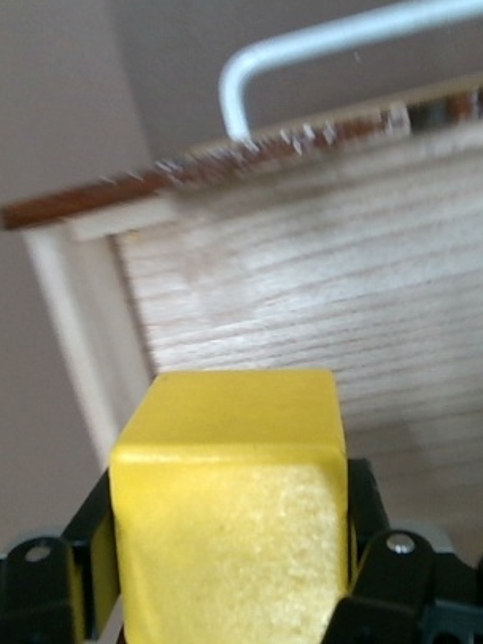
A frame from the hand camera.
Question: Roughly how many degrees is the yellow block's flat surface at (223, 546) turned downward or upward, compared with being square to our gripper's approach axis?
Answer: down by 2°

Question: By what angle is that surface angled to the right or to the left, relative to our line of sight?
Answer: left by 8°

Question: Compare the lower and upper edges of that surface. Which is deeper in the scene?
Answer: lower

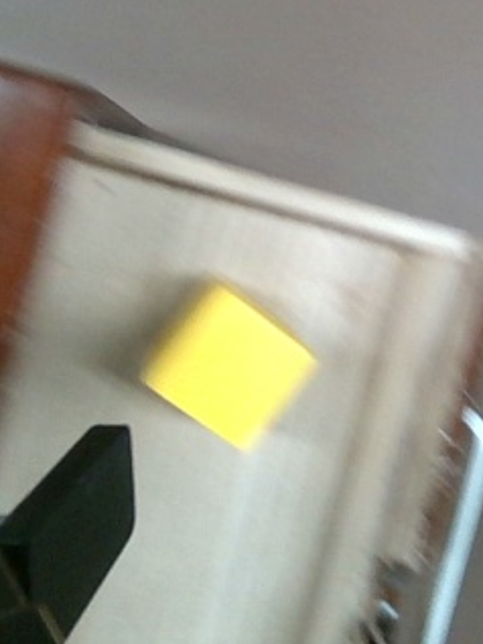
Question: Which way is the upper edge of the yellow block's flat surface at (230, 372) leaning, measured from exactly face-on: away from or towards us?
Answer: towards

